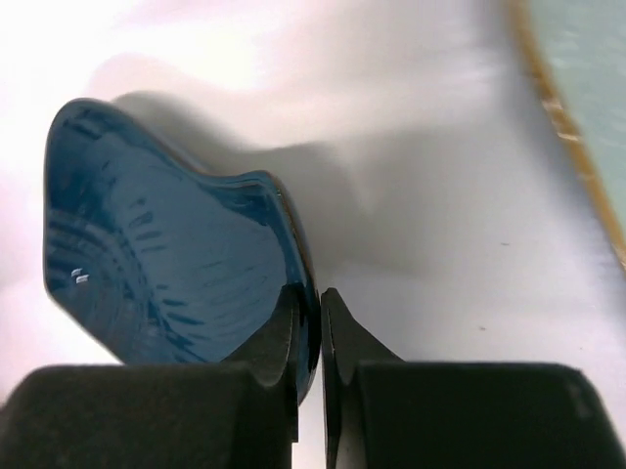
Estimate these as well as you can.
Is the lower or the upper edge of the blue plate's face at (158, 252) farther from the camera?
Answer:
Lower
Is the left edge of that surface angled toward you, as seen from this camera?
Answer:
Nope
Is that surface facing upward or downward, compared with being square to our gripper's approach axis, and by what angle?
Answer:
Up by 33 degrees
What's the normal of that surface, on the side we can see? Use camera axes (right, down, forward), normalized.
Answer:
x=-0.43, y=0.24, z=-0.87
